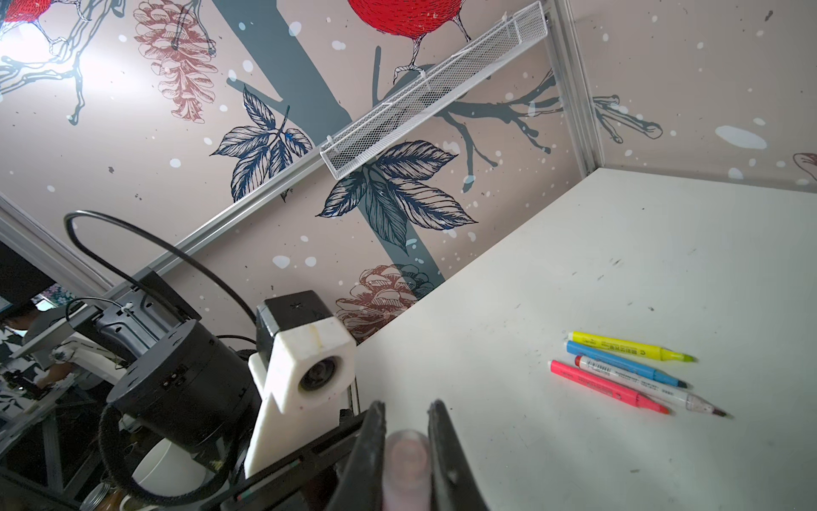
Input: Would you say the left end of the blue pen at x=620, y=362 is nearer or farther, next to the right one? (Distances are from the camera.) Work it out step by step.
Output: Ends: left x=566, y=343; right x=687, y=386
Axis, right to left (right, down, forward): x=-0.59, y=-0.11, z=0.80
Result: Farther
